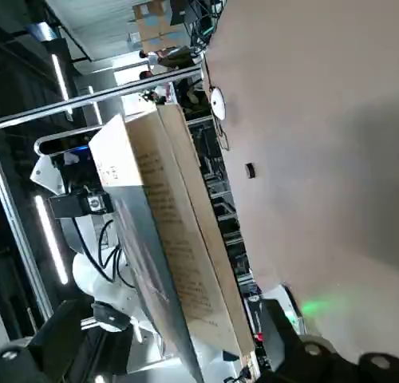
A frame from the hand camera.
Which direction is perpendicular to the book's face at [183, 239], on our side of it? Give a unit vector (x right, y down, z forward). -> (-0.63, 0.35, -0.69)
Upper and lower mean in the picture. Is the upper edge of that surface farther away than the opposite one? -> No.
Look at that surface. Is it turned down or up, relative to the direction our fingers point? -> Down.
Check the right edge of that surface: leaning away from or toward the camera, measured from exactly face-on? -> Toward the camera.
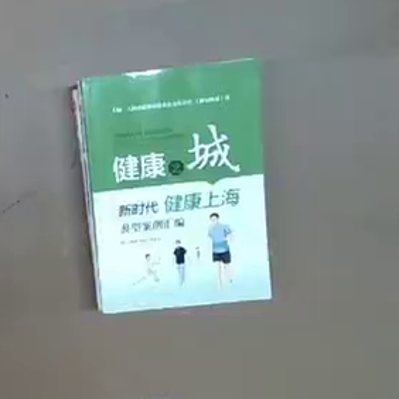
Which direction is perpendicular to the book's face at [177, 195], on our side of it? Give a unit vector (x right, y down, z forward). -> (0.30, 0.12, -0.95)
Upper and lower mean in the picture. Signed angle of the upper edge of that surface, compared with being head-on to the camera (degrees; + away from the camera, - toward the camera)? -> -7
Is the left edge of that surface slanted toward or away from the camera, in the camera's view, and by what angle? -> Toward the camera by 15°.
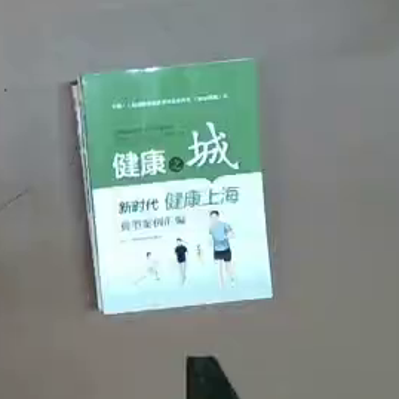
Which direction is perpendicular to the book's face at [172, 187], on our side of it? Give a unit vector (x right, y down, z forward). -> (0.29, 0.14, -0.95)
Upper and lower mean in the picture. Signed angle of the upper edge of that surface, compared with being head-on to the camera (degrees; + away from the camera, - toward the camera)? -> -7
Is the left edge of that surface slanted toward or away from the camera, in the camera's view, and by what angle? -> Toward the camera by 15°.
